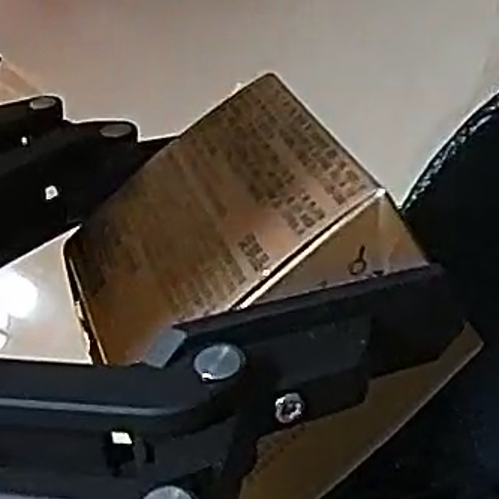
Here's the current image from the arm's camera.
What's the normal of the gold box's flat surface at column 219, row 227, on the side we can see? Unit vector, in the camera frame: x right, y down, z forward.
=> [-0.52, -0.60, -0.60]
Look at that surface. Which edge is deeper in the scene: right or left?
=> The left edge.
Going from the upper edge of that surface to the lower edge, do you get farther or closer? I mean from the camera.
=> Closer.
